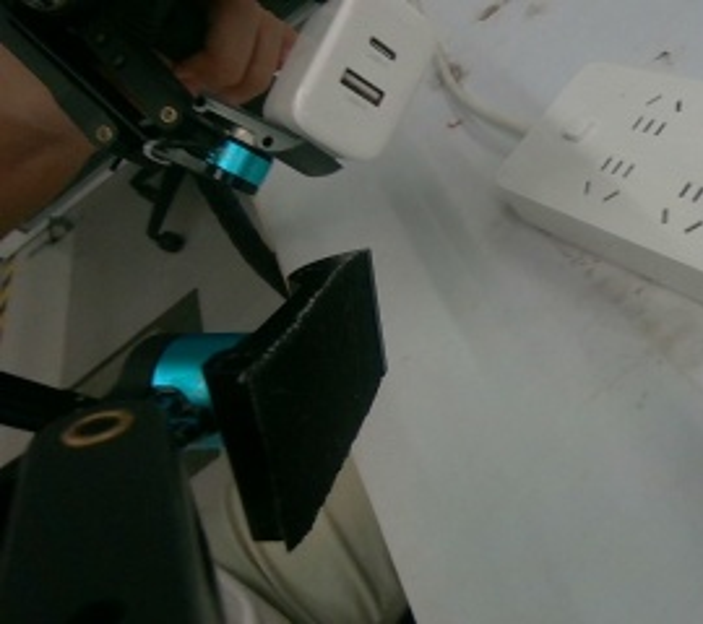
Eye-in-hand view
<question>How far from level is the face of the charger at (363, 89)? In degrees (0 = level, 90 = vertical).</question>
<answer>66°</answer>
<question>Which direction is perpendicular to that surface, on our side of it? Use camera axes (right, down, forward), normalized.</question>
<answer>(0.17, 0.19, -0.97)</answer>
